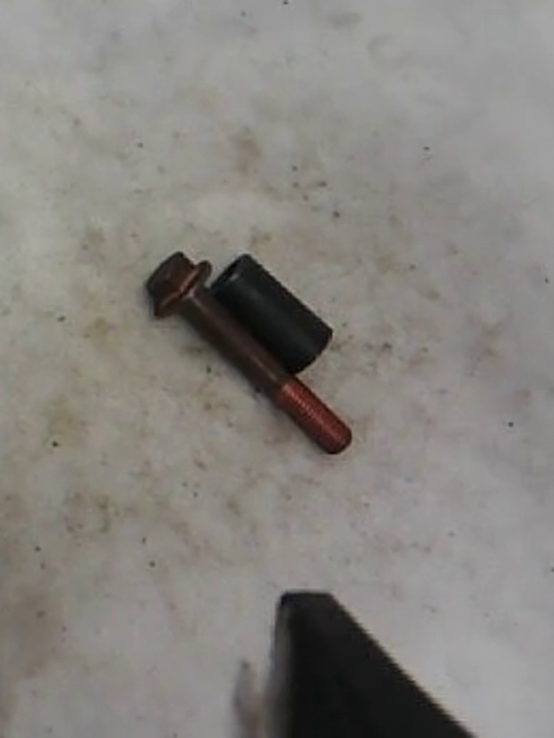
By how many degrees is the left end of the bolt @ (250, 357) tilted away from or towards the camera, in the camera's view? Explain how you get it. Ends: left (158, 268); right (345, 448)
Axis, right to left (right, down, forward): x=-0.67, y=-0.66, z=-0.36
Result: Towards by 20 deg.
